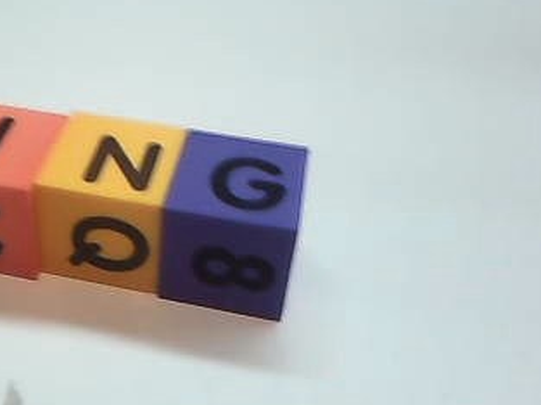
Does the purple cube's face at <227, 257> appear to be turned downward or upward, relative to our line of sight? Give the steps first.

Normal (right, down, forward): x=-0.09, y=0.64, z=-0.76
Result: Down.

